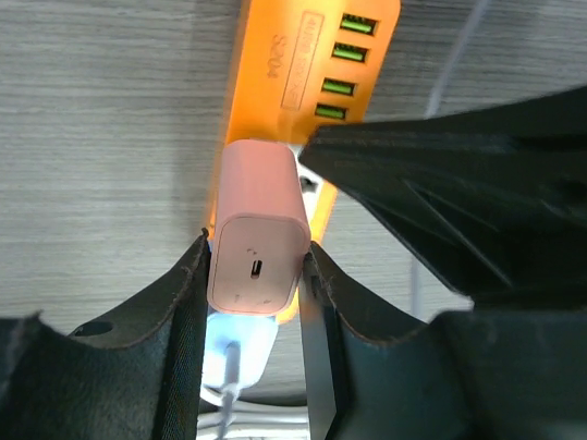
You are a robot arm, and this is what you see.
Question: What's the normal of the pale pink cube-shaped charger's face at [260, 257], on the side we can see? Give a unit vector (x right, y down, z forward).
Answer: x=0.13, y=0.58, z=-0.80

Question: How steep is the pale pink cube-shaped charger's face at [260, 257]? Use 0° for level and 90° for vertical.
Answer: 4°.

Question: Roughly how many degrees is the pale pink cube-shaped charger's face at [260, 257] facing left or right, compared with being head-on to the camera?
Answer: 5° right.

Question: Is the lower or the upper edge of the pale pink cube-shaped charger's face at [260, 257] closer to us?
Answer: Upper.

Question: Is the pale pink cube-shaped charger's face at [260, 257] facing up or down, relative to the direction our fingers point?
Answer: Up.

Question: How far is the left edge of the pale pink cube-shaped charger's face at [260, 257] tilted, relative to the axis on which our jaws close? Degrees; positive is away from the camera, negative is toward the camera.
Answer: -4

